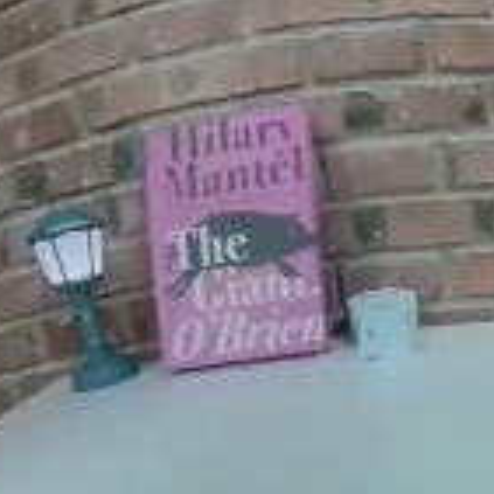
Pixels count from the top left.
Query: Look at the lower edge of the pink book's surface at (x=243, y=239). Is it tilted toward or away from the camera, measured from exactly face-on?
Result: Toward.
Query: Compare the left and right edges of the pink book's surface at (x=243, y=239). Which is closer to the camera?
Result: Right.
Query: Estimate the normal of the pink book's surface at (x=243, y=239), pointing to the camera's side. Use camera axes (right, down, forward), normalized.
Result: [-0.27, -0.24, -0.93]
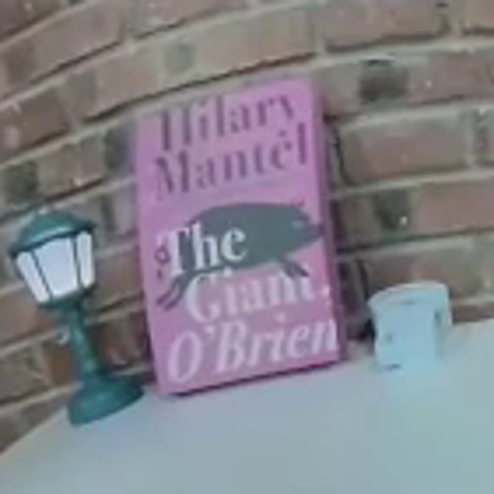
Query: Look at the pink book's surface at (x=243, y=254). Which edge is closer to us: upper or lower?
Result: Lower.
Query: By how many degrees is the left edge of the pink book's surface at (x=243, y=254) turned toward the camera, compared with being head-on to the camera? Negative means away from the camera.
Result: -23
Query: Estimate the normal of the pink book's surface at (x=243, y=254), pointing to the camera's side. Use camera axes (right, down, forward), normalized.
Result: [-0.38, -0.22, -0.90]
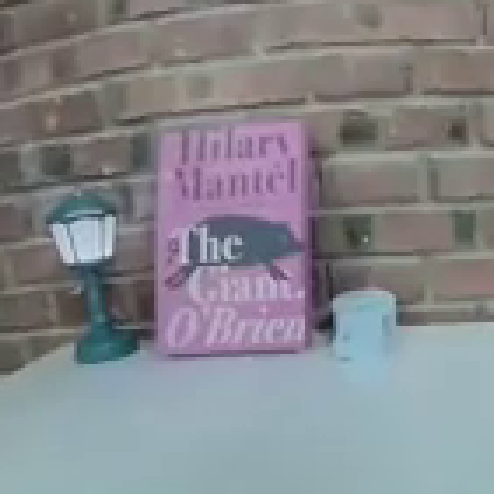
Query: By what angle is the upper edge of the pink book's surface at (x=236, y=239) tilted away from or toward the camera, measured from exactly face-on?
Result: Away by 12°.
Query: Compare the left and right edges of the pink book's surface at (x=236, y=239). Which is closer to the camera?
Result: Right.
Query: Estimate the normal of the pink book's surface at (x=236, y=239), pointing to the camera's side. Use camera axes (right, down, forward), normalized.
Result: [-0.30, -0.19, -0.93]
